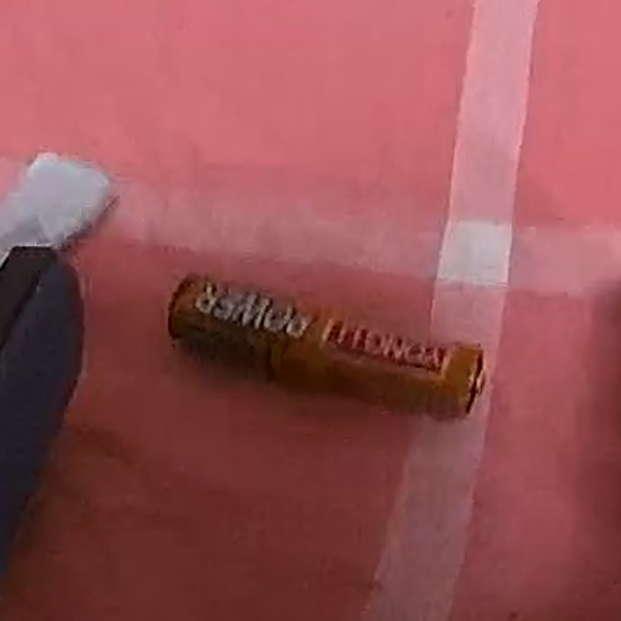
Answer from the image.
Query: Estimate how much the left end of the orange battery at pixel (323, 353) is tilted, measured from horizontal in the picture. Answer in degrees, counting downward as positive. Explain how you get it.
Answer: Ends: left (167, 307); right (481, 393)
Result: -15
